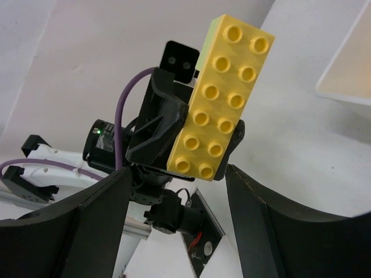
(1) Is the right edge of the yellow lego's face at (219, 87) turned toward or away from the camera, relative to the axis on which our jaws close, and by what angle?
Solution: Away by 4°.
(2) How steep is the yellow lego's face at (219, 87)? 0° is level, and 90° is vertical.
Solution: 82°.
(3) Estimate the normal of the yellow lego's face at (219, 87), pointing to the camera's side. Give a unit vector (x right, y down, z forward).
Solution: x=0.06, y=0.32, z=-0.95
